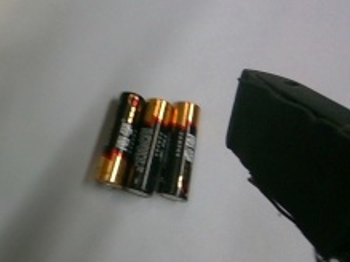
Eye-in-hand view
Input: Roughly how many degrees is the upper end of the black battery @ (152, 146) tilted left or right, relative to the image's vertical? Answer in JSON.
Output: {"direction": "right", "degrees": 15}
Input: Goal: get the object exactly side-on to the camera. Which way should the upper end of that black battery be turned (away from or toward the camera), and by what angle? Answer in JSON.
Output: {"turn": "toward", "degrees": 15}
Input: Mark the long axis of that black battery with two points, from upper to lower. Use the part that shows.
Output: (164, 99) and (139, 195)
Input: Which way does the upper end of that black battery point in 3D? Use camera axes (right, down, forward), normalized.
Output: (0.23, -0.92, 0.32)
